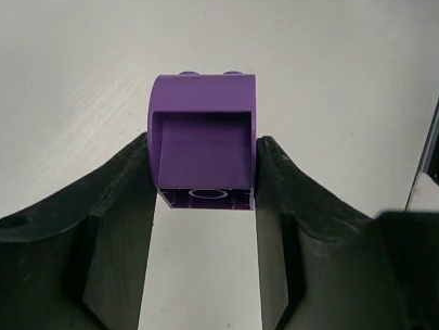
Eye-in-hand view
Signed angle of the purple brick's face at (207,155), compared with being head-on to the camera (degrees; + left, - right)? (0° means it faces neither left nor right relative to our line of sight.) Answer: 8
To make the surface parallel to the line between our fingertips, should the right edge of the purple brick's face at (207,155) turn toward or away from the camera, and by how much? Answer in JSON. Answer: {"turn": "away", "degrees": 6}
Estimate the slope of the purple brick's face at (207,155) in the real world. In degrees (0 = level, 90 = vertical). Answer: 37°
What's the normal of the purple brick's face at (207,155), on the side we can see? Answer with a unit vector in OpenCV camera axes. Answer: (-0.11, 0.05, -0.99)
